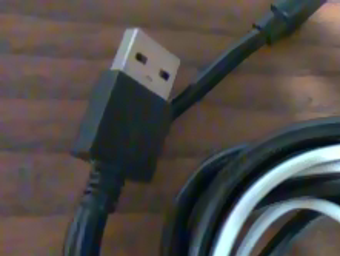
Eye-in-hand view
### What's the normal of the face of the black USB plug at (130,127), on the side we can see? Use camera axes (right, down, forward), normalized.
x=0.64, y=-0.10, z=-0.77

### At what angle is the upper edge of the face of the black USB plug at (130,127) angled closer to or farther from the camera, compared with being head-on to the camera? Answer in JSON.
{"direction": "farther", "degrees": 7}

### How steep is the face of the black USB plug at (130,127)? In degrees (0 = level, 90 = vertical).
43 degrees

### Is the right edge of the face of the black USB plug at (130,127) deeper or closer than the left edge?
deeper

